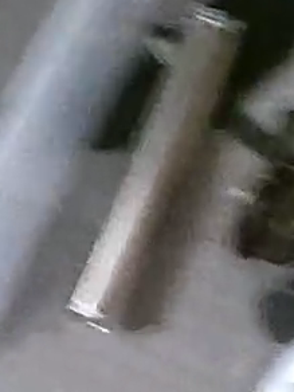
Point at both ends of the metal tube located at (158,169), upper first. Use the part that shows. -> (221,12) and (91,323)
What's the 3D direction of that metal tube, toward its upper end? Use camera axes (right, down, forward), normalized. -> x=0.36, y=-0.89, z=0.29
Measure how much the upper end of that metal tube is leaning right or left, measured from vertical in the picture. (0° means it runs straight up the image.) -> 23° right
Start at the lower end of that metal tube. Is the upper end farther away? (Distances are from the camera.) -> Yes
